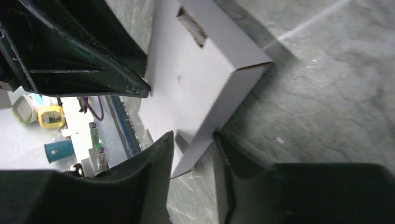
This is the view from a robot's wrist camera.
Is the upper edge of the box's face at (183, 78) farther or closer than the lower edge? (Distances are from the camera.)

closer

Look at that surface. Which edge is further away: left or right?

left

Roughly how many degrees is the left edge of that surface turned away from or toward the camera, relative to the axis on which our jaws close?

53 degrees away

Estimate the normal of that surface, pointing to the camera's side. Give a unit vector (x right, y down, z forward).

x=-0.81, y=0.22, z=-0.55

